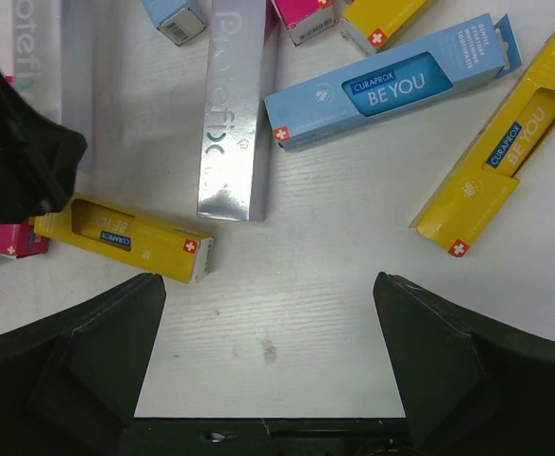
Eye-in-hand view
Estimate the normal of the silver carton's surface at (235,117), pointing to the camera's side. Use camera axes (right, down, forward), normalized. (-0.21, 0.03, -0.98)
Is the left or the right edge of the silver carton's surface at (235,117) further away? the left edge
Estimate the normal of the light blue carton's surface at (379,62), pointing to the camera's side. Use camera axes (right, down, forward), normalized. (-0.21, 0.04, -0.98)
